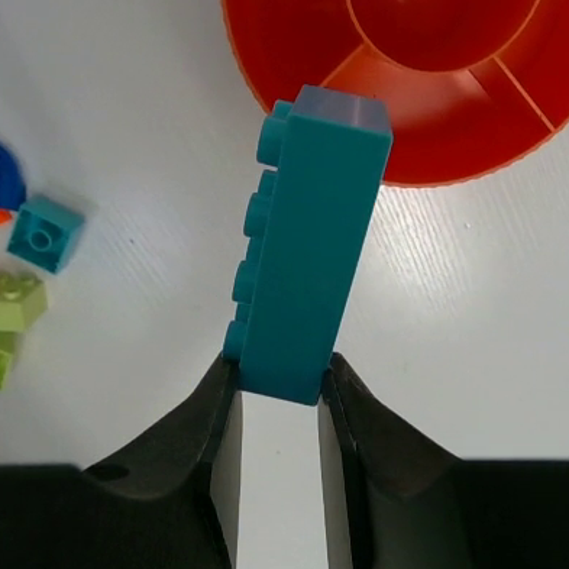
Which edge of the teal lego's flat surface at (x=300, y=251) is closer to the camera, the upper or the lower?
upper

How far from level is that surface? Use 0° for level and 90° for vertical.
5 degrees

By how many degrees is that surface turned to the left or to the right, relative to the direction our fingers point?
left by 8 degrees

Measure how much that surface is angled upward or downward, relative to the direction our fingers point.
up by 23 degrees

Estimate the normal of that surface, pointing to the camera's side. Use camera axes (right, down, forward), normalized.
x=-0.13, y=0.45, z=-0.89

